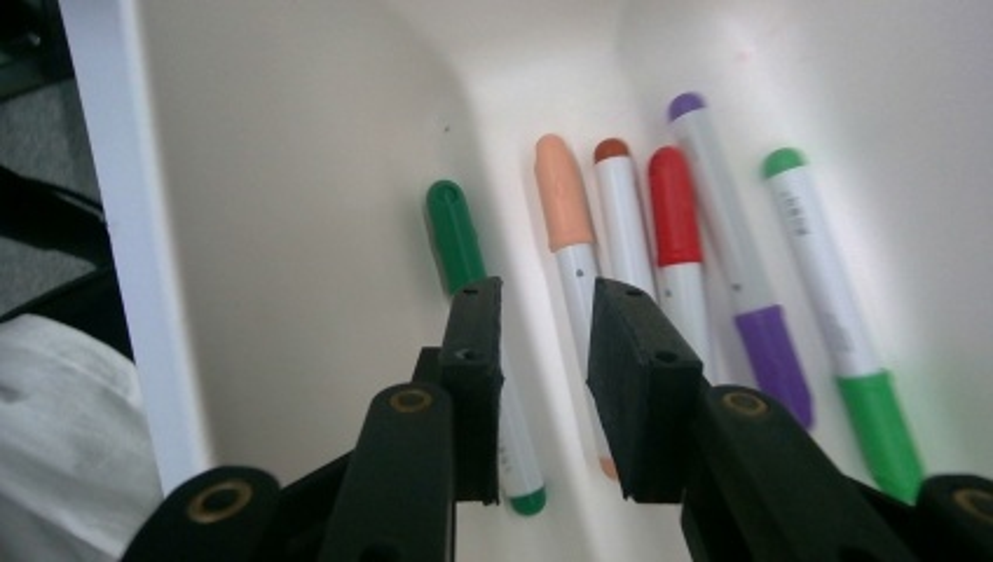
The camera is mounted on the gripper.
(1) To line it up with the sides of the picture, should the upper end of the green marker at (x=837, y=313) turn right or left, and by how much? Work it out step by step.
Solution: Ends: upper (x=778, y=150); lower (x=906, y=502)
Result: turn it right by 20 degrees
